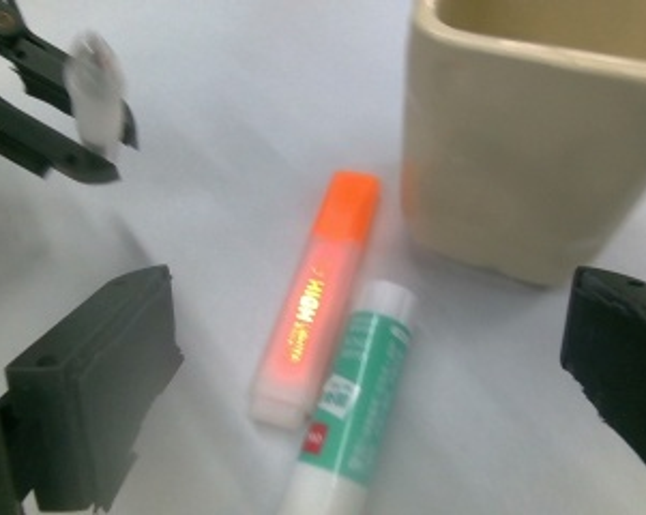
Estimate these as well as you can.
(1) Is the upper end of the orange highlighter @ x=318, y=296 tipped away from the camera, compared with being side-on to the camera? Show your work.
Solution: Ends: upper x=361, y=171; lower x=273, y=426
Axis, lower to upper (right, down, forward): [0.29, -0.82, 0.49]
Result: Yes.
